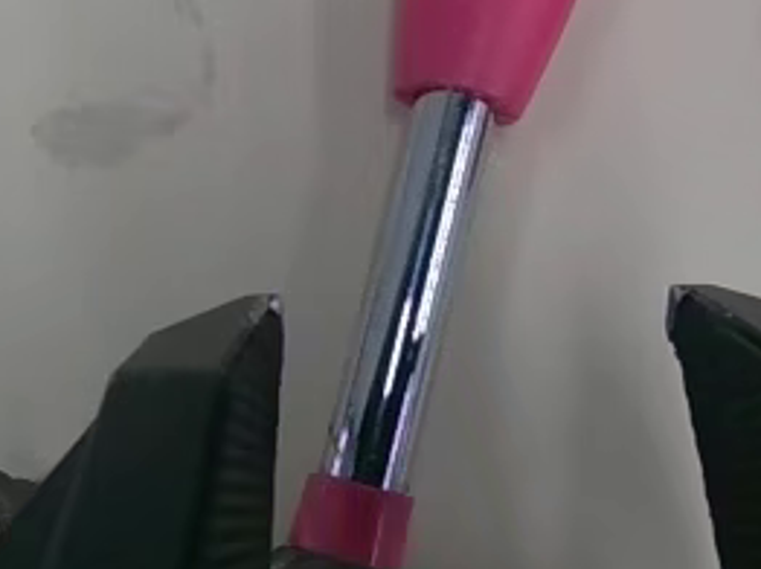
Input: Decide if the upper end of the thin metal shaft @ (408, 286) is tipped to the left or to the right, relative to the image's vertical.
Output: right
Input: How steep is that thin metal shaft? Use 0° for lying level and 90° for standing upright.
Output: 3°
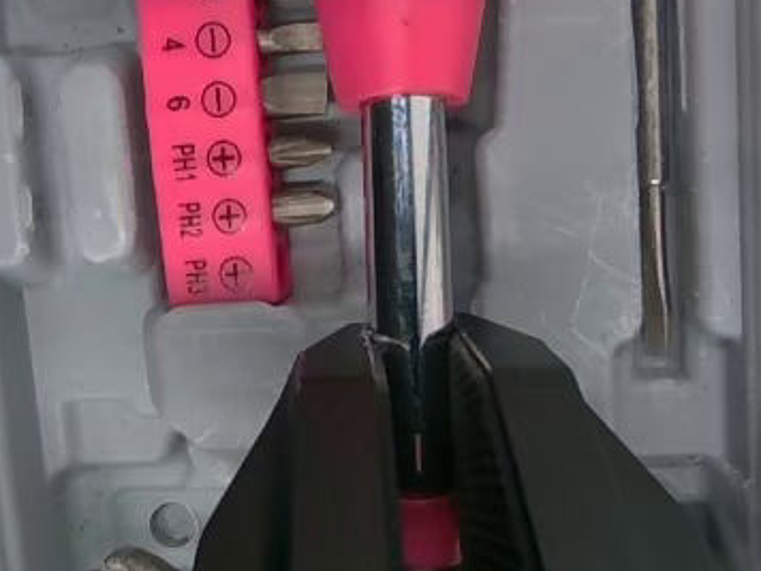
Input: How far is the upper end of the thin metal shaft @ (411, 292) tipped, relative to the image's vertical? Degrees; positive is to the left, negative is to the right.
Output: 3
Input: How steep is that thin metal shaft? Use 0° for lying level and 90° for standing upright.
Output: 4°
